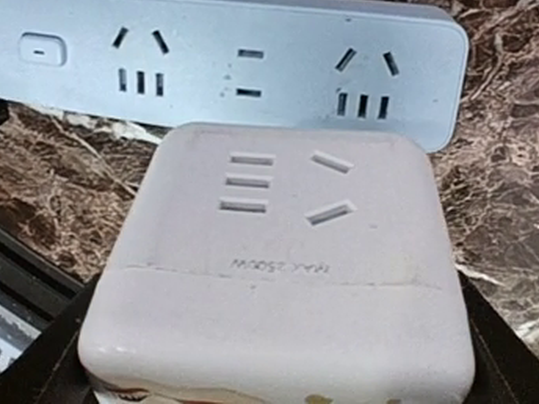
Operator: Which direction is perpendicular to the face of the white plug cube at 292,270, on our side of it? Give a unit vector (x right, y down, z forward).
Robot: (0.06, -0.72, -0.69)
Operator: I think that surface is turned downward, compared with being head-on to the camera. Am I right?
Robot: nope
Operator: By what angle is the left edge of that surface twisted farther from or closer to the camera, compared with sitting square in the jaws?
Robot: 4 deg closer to the camera
